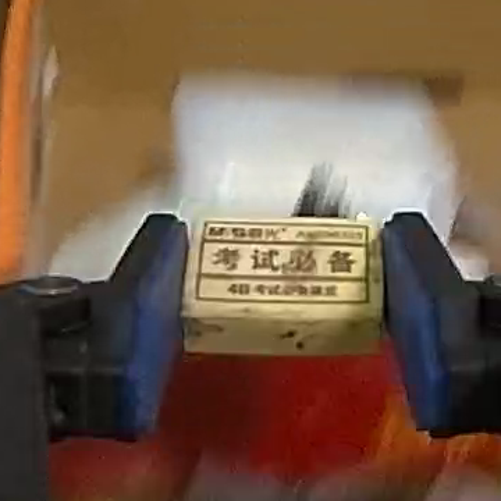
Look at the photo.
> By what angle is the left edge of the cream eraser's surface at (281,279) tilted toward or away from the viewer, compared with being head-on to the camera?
2 degrees away from the viewer
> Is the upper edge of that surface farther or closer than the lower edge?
farther
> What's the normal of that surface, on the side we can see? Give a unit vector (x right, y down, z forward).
(-0.04, -0.66, -0.75)
